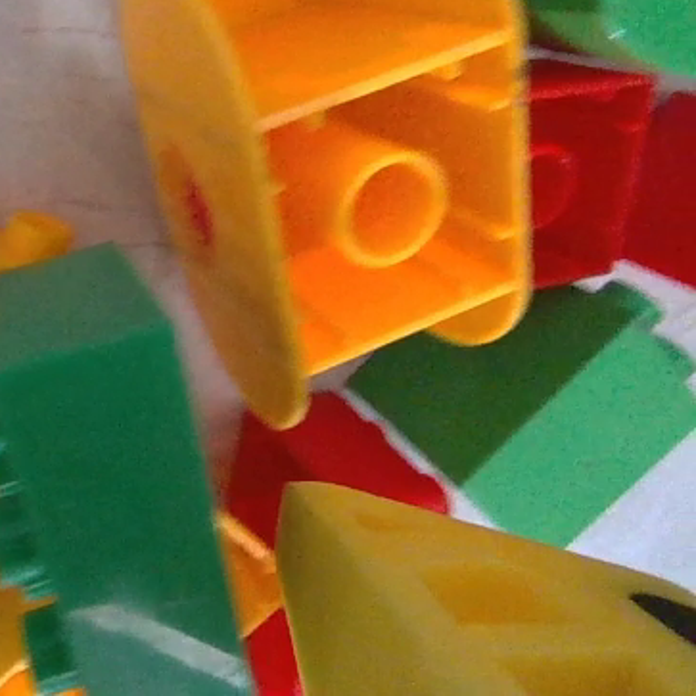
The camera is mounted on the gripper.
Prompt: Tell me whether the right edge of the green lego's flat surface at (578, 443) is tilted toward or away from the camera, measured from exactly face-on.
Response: Away

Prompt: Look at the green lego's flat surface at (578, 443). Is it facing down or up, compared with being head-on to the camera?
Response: Down

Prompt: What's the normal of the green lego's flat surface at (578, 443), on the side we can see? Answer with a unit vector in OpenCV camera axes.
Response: x=0.52, y=0.45, z=-0.73

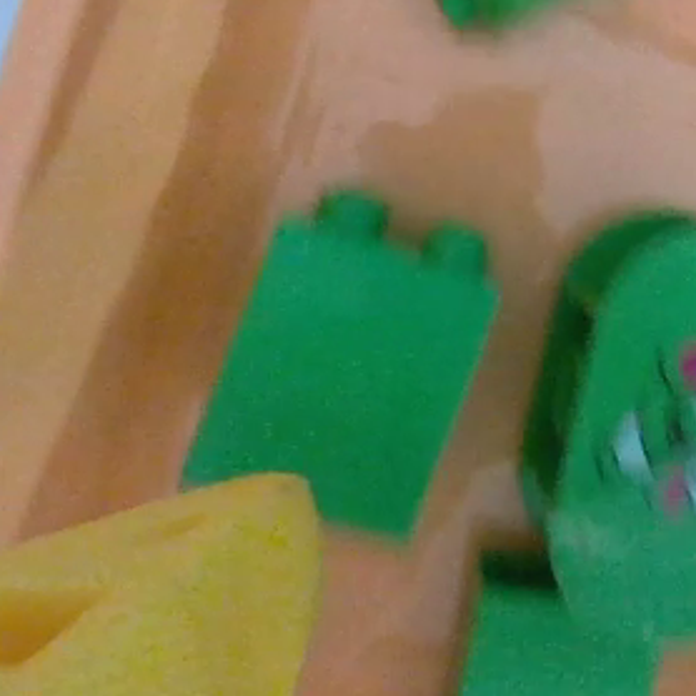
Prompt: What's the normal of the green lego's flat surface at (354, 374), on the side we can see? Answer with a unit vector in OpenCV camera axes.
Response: x=-0.09, y=0.18, z=-0.98

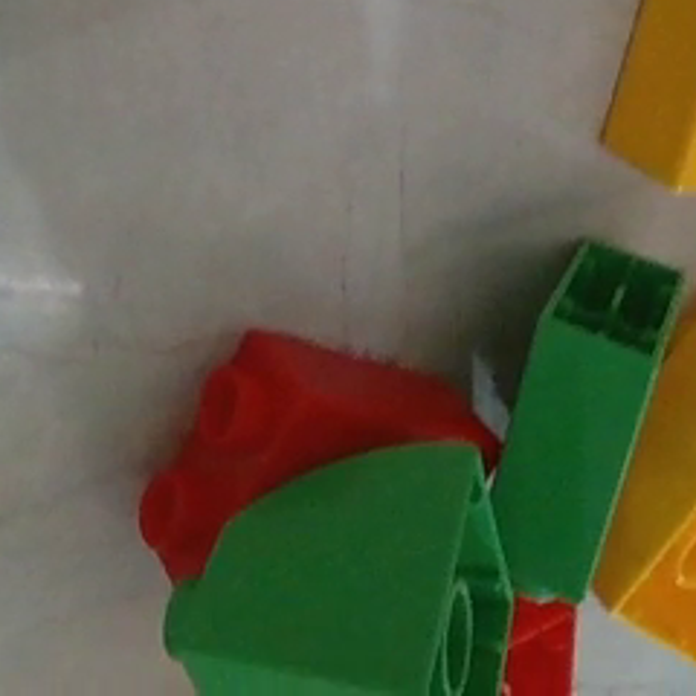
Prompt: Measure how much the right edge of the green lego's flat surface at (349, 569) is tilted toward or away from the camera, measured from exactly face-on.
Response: Toward by 12°

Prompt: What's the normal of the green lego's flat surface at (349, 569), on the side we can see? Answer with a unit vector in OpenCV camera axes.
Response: x=-0.18, y=-0.70, z=-0.69

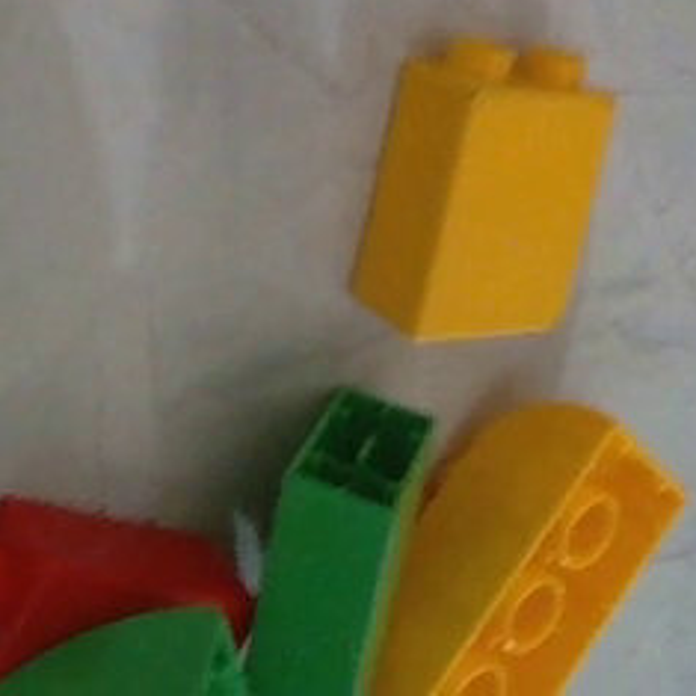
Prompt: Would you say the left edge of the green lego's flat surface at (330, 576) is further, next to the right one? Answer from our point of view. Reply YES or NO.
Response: YES

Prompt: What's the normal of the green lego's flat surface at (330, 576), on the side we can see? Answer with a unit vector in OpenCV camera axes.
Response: x=-0.26, y=0.29, z=-0.92

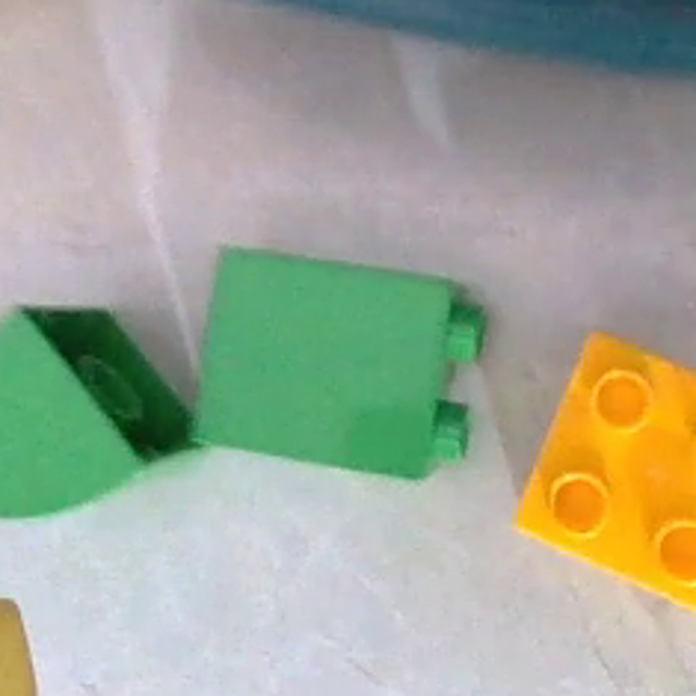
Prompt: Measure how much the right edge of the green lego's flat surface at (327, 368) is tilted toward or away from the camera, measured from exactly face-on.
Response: Toward by 13°

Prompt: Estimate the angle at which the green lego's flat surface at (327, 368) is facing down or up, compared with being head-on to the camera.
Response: Down by 3°

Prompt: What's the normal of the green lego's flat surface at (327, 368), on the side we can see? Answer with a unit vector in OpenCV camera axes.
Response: x=-0.21, y=0.04, z=-0.98

